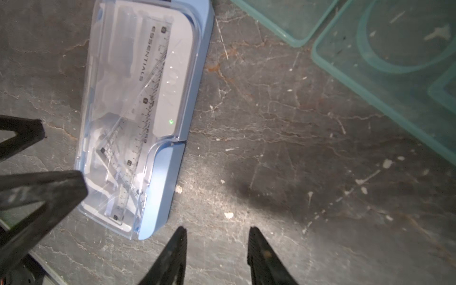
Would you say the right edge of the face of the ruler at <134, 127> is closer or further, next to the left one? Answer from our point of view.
Closer
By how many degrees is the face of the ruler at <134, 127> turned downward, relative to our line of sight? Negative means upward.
4
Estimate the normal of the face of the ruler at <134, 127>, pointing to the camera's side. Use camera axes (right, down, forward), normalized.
[-0.30, 0.11, -0.95]
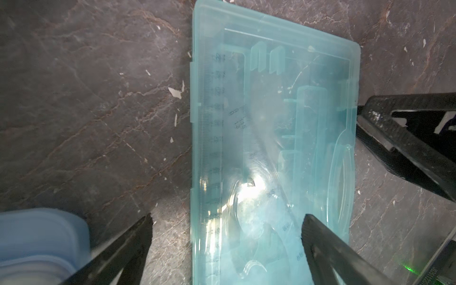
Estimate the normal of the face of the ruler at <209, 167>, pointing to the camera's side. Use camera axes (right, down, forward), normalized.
[0.35, 0.11, -0.93]
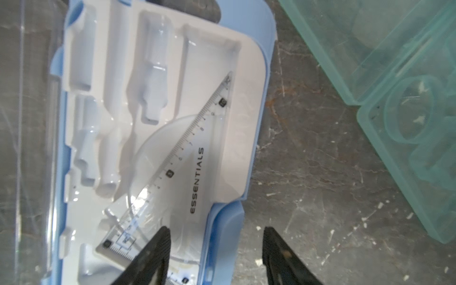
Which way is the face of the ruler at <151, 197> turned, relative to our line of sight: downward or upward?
Downward
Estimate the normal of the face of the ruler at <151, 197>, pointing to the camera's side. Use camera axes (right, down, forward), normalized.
[0.11, 0.17, -0.98]
